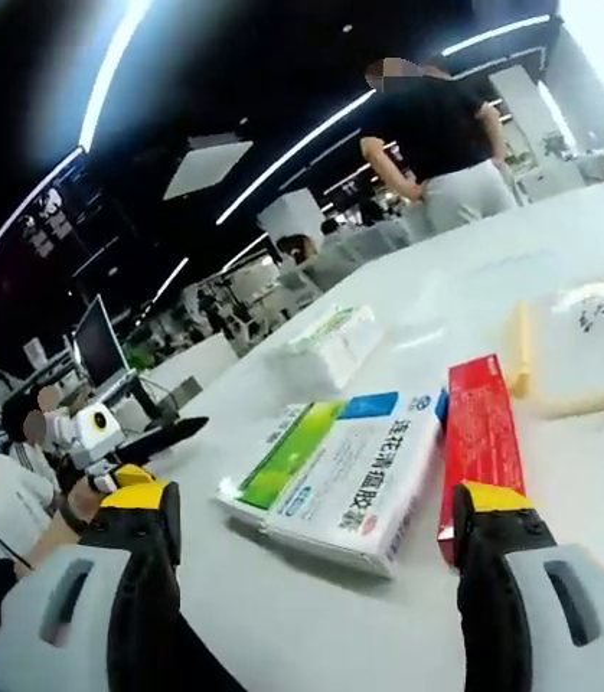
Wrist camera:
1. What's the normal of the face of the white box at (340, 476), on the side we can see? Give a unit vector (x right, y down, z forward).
[-0.50, -0.83, -0.25]
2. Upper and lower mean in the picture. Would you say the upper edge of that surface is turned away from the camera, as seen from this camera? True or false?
true
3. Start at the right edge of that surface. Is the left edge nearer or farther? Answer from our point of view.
farther
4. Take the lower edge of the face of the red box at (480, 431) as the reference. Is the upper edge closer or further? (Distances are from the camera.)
further
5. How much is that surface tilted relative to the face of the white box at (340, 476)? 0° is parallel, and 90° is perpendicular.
1 degree
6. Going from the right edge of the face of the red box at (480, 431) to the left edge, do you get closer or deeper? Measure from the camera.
deeper
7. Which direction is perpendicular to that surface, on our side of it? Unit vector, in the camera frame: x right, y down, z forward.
[-0.49, -0.84, -0.24]
